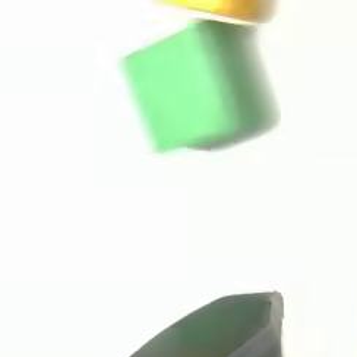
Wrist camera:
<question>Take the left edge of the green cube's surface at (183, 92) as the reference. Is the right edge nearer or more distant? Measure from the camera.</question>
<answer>Nearer</answer>
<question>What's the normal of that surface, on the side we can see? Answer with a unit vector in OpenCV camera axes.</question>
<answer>[-0.41, 0.12, -0.90]</answer>
